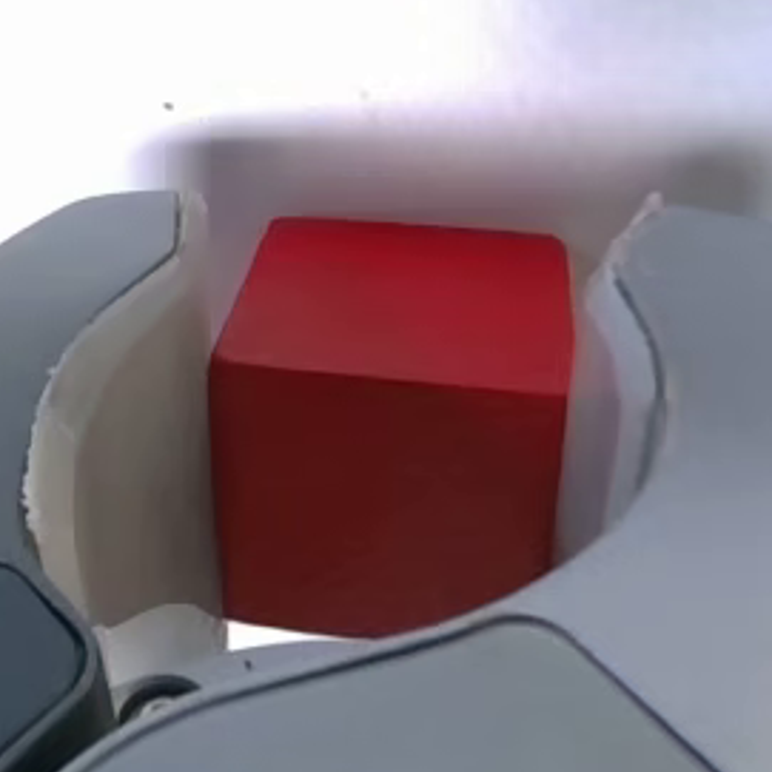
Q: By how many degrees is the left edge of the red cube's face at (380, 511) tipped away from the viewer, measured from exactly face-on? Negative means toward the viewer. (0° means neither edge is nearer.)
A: 7
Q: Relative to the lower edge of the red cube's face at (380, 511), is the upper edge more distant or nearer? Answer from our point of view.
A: Nearer.
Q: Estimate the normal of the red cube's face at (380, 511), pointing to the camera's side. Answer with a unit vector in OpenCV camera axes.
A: (-0.09, 0.46, -0.89)
